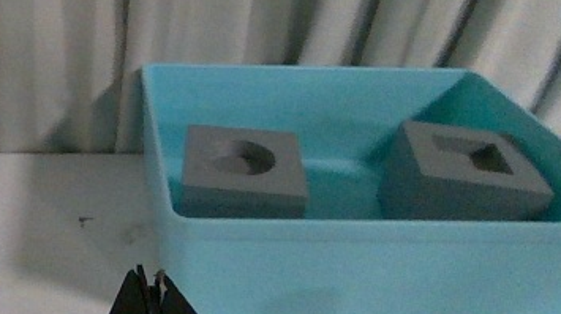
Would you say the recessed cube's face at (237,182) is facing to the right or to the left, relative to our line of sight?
right

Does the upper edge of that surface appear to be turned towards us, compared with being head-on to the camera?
no

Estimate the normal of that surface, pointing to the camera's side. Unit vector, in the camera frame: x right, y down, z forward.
(0.17, -0.78, -0.60)

